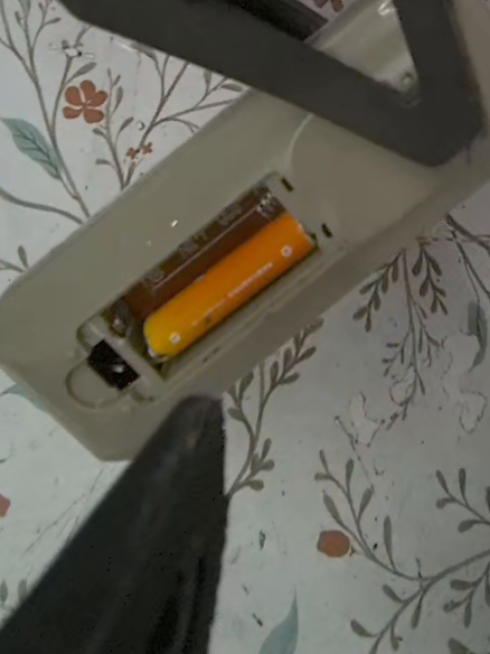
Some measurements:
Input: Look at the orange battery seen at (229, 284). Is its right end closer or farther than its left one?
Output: closer
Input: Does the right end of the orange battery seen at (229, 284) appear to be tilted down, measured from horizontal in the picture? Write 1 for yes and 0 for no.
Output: 0
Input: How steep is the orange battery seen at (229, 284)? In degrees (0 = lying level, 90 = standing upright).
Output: 26 degrees
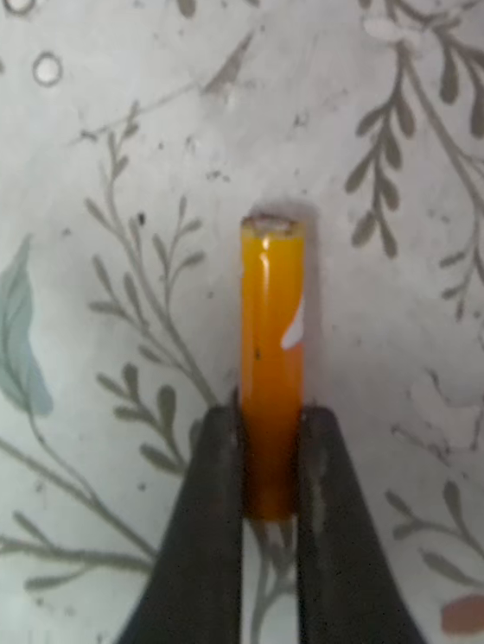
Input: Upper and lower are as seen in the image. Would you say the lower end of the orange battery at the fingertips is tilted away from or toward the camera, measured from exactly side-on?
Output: away
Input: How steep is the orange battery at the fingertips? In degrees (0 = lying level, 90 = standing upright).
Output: 3 degrees
